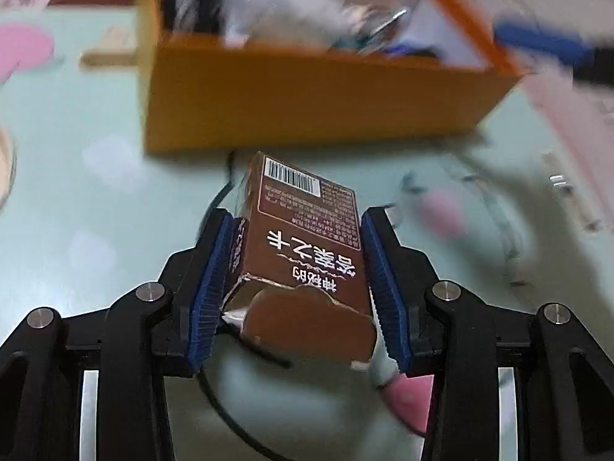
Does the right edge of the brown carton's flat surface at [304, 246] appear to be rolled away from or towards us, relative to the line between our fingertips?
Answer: Away from us
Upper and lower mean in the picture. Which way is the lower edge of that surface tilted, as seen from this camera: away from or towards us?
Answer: Towards us
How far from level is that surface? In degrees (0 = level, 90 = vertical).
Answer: 17°
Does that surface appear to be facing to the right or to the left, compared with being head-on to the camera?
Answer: To the right
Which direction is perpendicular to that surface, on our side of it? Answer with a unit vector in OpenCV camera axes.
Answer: x=0.41, y=-0.65, z=-0.64
